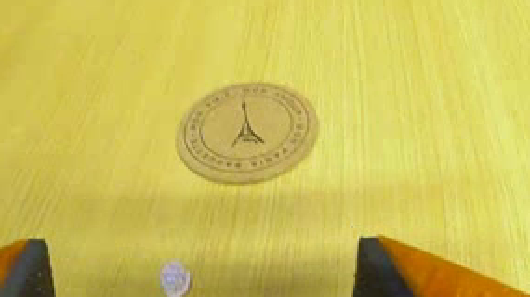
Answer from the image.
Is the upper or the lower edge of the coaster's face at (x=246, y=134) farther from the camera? the upper edge
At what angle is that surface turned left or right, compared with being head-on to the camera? 12° left
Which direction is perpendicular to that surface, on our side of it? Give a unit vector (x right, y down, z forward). [-0.14, -0.60, -0.79]
